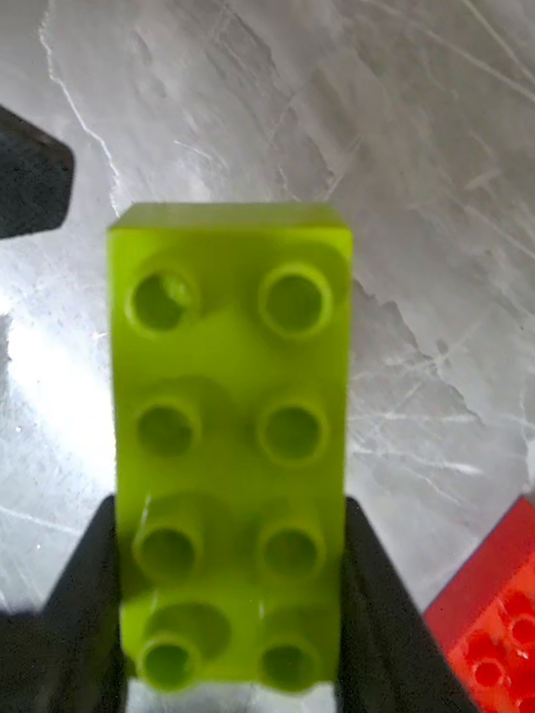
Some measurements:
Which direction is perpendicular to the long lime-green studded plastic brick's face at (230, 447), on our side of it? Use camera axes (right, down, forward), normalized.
x=0.03, y=0.36, z=-0.93
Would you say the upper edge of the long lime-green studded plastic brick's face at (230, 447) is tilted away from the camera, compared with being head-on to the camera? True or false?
false
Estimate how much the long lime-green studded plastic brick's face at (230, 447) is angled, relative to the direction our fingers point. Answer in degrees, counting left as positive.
2
